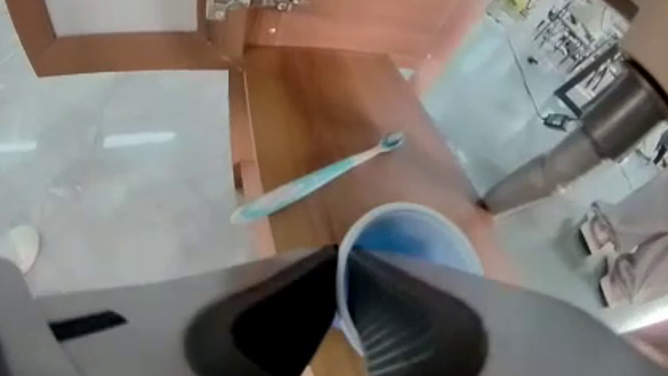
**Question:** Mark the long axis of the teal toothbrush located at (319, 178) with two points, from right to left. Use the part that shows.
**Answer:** (403, 135) and (230, 221)

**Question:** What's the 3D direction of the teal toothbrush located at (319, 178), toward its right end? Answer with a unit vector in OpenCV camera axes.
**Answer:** x=0.78, y=-0.42, z=0.47

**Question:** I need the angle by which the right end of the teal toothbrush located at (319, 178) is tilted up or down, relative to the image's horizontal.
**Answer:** up by 26°

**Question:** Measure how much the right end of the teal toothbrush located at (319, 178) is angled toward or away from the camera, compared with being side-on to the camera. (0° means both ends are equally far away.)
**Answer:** away by 31°

